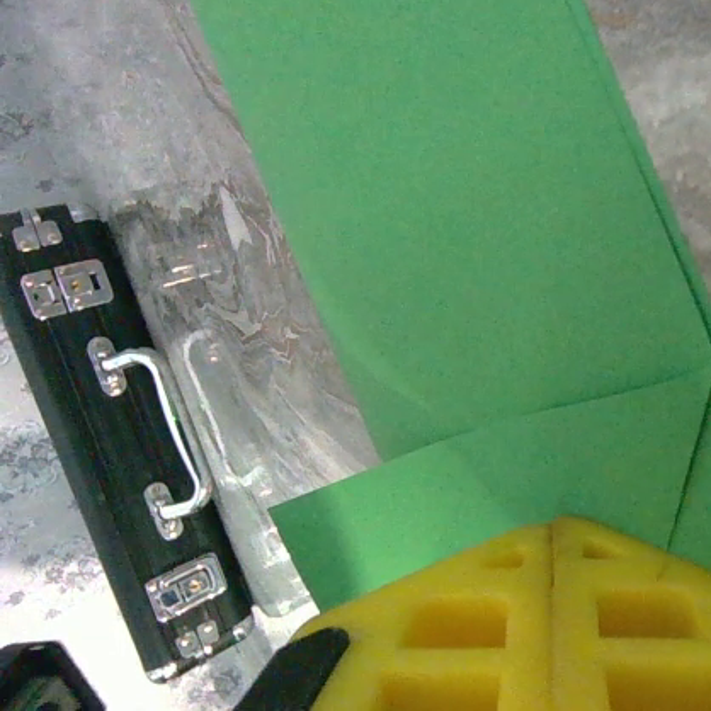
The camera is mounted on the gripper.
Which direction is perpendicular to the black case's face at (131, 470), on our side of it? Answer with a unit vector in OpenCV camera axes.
x=0.26, y=-0.02, z=-0.96
